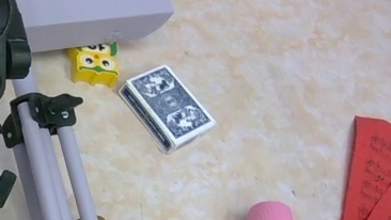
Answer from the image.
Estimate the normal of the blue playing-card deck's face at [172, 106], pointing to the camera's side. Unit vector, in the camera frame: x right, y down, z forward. x=0.50, y=-0.57, z=-0.65
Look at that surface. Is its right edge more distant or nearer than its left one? more distant
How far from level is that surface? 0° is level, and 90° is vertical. 1°
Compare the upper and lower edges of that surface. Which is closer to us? lower
